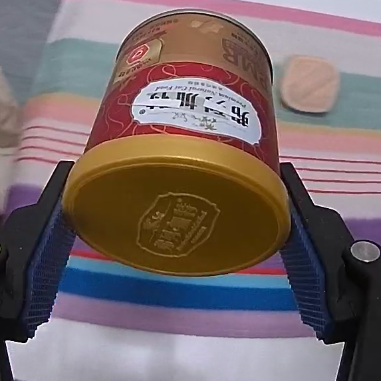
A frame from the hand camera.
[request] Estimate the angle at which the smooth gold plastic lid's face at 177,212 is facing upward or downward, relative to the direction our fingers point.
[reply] 20° down
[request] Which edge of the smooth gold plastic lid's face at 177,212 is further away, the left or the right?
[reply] left
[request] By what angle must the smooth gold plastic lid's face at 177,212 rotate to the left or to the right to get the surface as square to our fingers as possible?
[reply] turn it 7° right
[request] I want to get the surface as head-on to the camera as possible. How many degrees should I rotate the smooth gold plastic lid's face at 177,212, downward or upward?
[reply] turn it 55° up
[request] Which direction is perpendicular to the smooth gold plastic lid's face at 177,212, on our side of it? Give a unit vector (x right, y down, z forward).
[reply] (-0.08, 0.78, -0.61)
